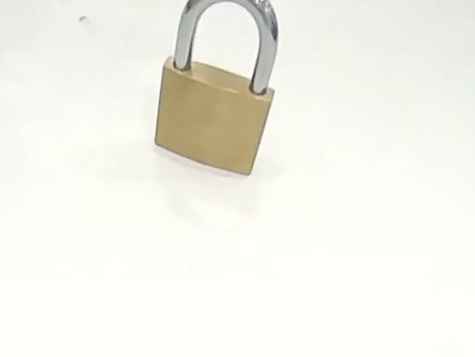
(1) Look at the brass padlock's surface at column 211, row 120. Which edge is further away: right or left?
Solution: the left edge
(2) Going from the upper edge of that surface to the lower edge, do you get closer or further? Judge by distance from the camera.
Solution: further
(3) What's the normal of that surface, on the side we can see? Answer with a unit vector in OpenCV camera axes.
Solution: (-0.21, 0.37, -0.90)
